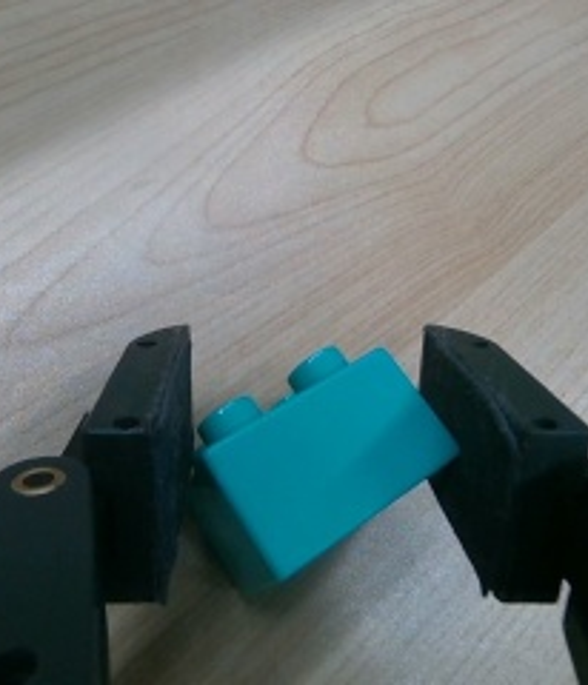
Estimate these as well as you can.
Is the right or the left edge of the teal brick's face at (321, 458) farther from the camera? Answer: Right.
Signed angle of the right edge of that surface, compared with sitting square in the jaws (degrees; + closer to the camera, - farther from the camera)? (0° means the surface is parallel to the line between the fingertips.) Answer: -15
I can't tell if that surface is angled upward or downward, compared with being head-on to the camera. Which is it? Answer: Up.
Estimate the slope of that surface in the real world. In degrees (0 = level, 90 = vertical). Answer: 3 degrees.
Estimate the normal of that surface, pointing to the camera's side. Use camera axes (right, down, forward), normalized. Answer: x=0.33, y=-0.36, z=-0.87
